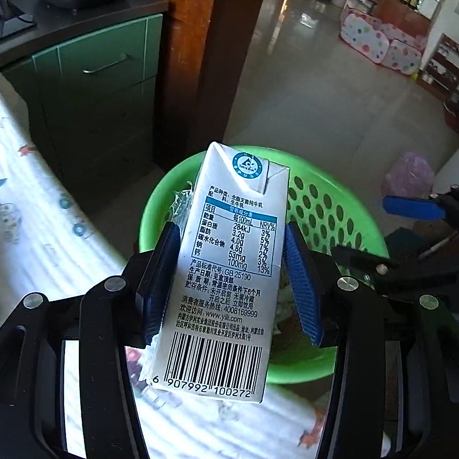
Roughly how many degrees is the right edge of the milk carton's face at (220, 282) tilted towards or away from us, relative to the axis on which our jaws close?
18° away

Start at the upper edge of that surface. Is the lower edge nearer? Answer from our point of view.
Yes

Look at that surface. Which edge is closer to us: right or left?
Left

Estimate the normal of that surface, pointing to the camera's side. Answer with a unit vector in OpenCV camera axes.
x=0.31, y=-0.35, z=-0.88

